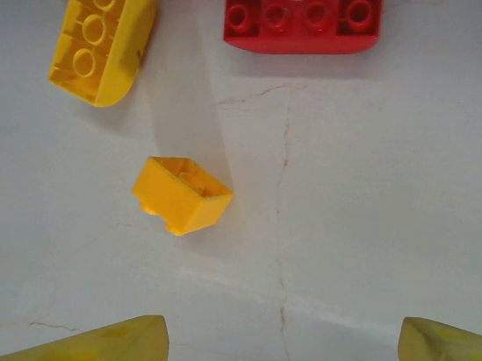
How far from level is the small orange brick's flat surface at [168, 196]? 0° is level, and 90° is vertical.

3 degrees

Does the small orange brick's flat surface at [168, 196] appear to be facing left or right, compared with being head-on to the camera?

left

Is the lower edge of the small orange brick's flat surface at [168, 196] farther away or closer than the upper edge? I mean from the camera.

farther away

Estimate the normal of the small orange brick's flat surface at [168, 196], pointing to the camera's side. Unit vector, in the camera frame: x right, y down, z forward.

x=-0.39, y=0.09, z=-0.92

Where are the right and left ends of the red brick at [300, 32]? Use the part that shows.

[380, 30] and [223, 33]

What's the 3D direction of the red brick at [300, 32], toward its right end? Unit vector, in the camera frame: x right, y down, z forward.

x=0.91, y=0.10, z=-0.40

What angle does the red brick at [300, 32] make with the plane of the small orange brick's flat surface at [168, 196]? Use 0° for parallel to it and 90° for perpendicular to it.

1 degree

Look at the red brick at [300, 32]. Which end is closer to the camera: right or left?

the right end

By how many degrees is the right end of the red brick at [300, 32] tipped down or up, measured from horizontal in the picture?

1 degree up

